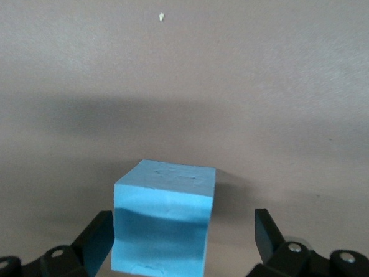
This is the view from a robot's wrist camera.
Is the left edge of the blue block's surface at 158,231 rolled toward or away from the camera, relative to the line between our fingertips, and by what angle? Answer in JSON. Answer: {"direction": "away", "degrees": 4}
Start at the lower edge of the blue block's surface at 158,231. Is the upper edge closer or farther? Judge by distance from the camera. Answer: Closer.
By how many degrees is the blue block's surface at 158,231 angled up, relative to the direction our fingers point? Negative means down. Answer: 0
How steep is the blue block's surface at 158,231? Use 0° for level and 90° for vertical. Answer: 1 deg.
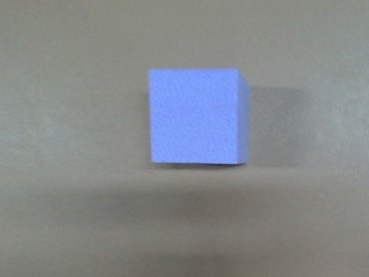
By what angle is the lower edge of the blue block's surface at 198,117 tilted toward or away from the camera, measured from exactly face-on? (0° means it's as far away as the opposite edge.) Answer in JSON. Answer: {"direction": "toward", "degrees": 4}
